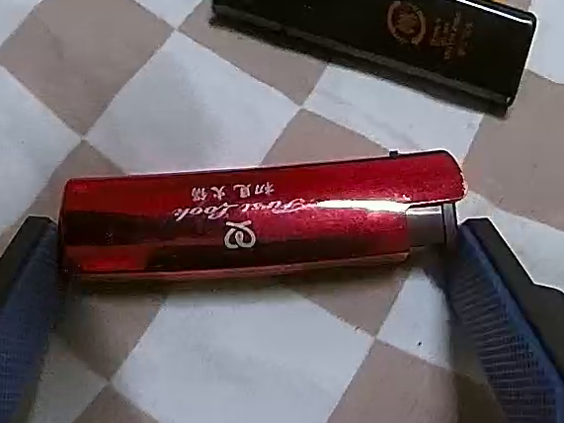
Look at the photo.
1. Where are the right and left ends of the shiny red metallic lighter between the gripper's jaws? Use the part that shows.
[465, 198] and [59, 235]
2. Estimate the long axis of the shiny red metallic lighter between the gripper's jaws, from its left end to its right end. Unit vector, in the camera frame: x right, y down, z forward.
(0.99, -0.09, 0.05)
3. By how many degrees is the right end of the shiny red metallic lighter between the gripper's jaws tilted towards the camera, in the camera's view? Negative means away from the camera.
-1
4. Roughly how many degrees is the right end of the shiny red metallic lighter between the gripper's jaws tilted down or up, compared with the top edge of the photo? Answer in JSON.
{"direction": "up", "degrees": 5}
